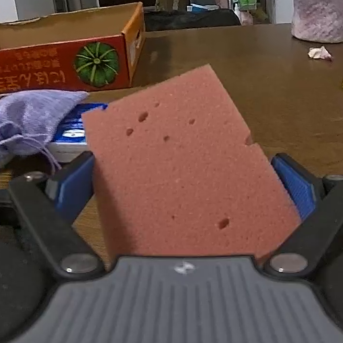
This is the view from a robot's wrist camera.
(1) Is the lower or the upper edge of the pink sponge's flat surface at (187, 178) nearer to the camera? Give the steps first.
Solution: Normal (right, down, forward): x=-0.23, y=-0.52, z=-0.82
Result: The lower edge.
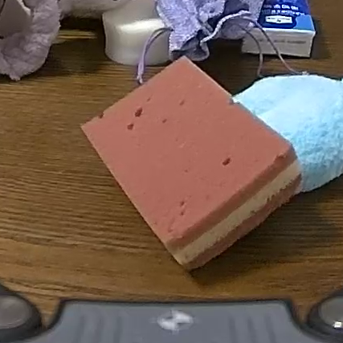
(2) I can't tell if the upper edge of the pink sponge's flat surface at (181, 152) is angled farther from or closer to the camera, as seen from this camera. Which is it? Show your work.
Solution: Normal (right, down, forward): x=-0.38, y=-0.59, z=-0.71
Result: Farther from the camera.
